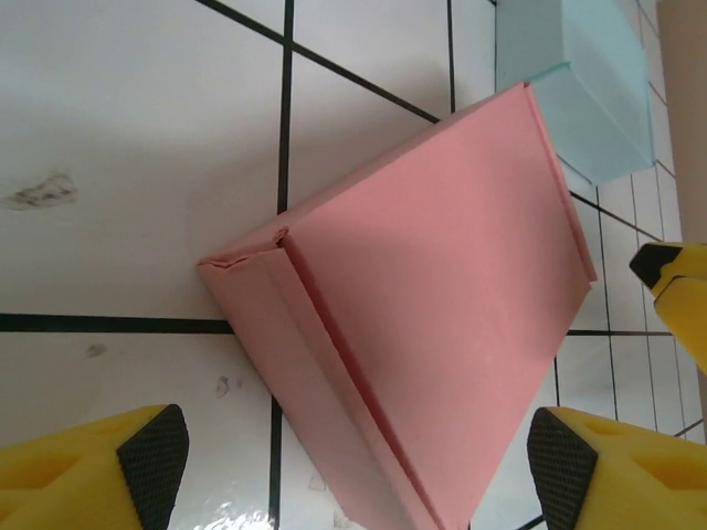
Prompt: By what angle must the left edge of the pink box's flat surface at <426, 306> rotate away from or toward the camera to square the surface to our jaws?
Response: Turn it away from the camera by 42°

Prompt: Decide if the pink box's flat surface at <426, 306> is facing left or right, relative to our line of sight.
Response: Right

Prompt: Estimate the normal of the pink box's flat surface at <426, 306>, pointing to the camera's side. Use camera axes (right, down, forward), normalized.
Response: (0.67, -0.11, -0.74)

